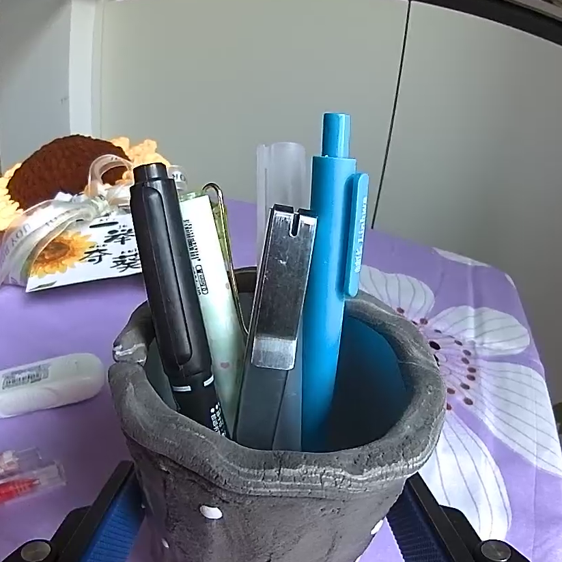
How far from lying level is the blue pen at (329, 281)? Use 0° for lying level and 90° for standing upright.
73 deg
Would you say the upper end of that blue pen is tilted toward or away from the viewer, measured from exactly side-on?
Toward
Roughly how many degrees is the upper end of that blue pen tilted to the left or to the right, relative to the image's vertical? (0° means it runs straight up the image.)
6 deg right
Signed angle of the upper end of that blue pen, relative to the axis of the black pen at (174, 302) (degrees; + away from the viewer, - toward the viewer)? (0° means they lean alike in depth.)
0
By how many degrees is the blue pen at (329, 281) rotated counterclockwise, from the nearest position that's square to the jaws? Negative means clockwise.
-4
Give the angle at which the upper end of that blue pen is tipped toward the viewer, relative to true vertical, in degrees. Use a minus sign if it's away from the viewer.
-16
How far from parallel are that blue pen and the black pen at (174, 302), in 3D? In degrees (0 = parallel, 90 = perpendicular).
14 deg
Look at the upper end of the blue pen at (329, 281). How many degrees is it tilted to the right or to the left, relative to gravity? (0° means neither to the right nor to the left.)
5 deg left
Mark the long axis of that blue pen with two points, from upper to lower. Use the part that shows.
(343, 113) and (308, 450)
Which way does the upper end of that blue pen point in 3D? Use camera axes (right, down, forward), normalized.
[0.07, -0.98, -0.19]
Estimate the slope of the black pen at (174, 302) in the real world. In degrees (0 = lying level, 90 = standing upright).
66 deg
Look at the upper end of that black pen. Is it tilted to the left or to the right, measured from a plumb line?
Left
